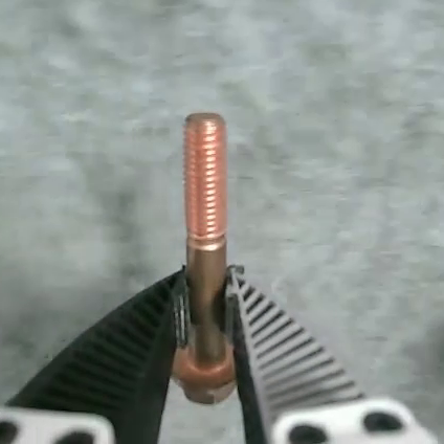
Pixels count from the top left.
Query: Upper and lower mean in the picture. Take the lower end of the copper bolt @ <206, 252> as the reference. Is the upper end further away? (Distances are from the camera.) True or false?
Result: false
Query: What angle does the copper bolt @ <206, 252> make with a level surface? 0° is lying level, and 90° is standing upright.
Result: 1 degree
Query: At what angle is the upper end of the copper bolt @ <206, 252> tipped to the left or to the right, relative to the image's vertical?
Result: 0 degrees
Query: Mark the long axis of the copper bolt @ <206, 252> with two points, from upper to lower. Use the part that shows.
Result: <205, 113> and <207, 402>
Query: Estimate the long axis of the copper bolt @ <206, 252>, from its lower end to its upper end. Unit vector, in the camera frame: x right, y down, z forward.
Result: x=0.01, y=-0.88, z=-0.48
